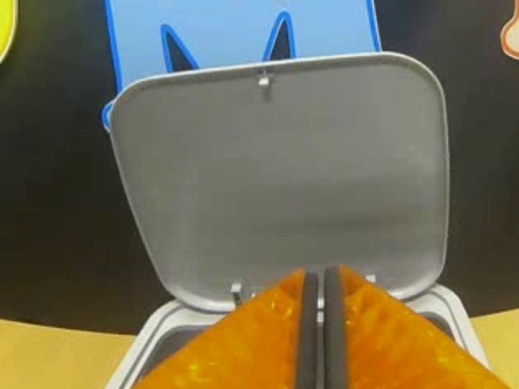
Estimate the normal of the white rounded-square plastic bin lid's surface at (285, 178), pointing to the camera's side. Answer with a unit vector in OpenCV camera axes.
x=-0.07, y=0.52, z=-0.85
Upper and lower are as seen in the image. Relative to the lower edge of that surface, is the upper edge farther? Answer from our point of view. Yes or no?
no
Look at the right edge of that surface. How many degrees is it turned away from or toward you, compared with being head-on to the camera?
2° toward
